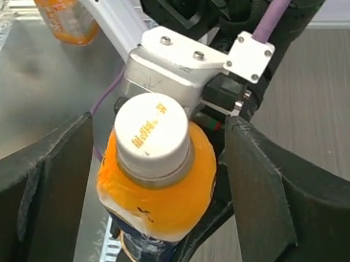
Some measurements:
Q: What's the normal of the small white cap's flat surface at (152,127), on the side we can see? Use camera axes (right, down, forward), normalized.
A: (0.06, -0.38, -0.92)
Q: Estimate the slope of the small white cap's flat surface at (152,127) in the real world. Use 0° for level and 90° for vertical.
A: 11 degrees
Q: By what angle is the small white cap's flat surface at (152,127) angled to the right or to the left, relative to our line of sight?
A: 1 degree right
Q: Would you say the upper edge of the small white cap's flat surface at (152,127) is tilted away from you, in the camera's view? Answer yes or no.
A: Yes
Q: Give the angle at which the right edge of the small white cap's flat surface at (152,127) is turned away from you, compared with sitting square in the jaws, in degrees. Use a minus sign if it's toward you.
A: 2
